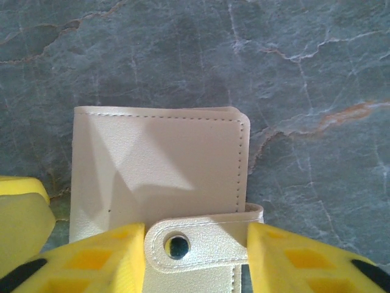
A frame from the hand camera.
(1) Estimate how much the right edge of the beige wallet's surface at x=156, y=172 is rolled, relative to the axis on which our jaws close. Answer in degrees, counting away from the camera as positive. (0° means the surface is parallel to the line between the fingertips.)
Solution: -7
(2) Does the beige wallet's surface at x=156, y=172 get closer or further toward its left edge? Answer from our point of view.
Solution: Further
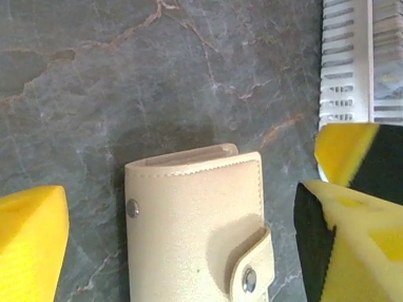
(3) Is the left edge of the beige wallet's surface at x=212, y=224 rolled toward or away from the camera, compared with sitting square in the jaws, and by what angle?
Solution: Toward by 43°
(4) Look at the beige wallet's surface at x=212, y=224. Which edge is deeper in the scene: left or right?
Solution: Right
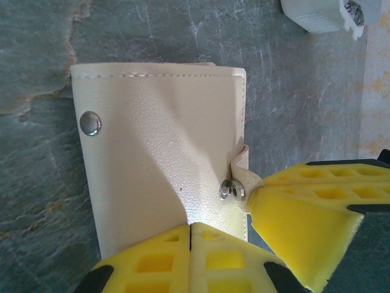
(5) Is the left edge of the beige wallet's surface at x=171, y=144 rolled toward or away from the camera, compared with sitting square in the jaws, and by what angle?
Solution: Toward by 44°
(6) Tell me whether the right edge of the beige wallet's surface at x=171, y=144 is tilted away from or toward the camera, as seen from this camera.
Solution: Away
